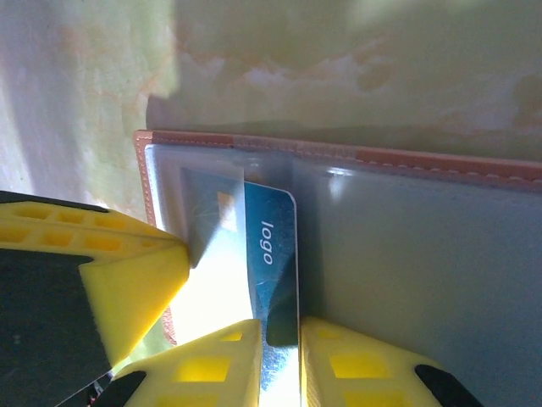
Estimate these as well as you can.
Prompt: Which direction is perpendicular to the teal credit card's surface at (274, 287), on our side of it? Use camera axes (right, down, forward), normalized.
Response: [-0.64, 0.24, -0.73]

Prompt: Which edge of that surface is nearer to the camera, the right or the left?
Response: Right

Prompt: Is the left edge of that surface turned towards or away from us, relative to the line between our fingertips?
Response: Away

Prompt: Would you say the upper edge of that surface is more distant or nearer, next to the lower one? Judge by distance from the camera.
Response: Nearer

